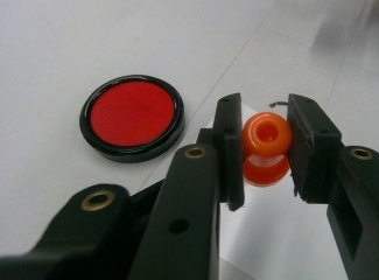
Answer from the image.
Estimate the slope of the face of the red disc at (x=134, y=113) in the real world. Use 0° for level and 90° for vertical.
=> 1°
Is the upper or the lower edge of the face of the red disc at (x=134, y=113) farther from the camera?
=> upper
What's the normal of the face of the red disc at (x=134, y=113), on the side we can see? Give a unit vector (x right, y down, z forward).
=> (-0.06, -0.49, -0.87)
